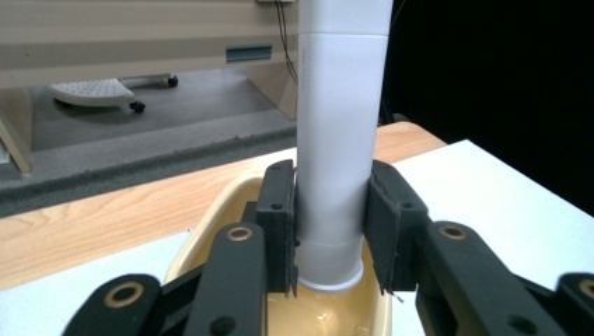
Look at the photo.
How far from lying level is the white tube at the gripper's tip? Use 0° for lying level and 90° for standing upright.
75°
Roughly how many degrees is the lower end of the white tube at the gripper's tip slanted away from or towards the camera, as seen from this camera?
20° away from the camera
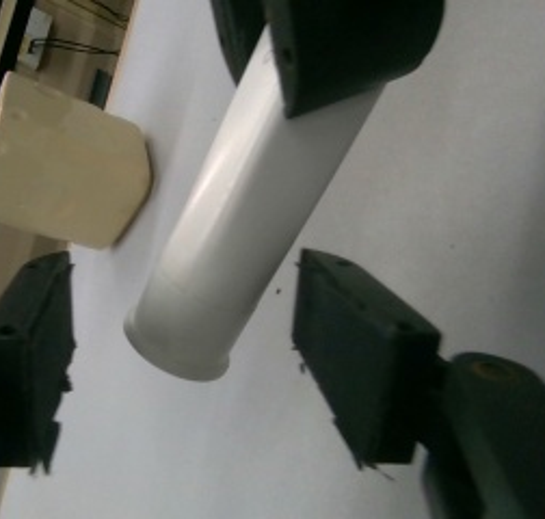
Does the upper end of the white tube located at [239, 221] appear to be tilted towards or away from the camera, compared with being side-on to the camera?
towards the camera
